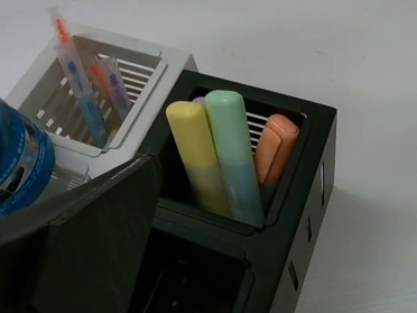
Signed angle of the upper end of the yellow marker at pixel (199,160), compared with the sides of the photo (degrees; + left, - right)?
18

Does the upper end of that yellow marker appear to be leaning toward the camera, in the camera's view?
Yes

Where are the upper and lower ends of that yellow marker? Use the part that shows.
(180,100) and (219,220)

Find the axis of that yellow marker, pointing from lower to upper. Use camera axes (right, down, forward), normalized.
(-0.24, -0.77, -0.58)

